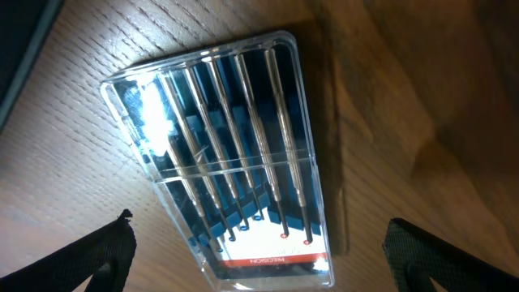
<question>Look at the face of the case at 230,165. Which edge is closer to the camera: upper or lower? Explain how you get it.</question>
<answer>Normal (right, down, forward): [-0.10, 0.54, -0.84]
Result: the upper edge</answer>
